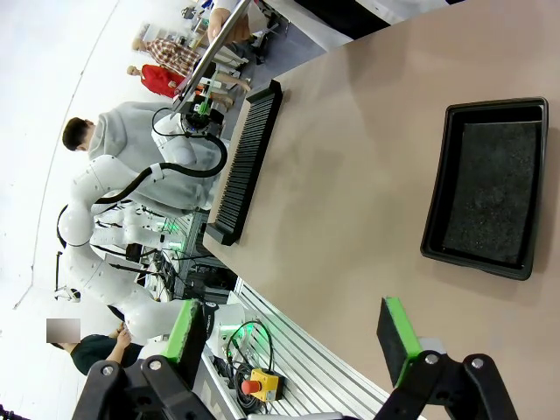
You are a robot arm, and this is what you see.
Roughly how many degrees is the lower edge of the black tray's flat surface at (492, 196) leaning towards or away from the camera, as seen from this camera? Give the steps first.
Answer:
Normal (right, down, forward): x=-0.85, y=-0.26, z=-0.46
Result: Towards the camera by 19 degrees
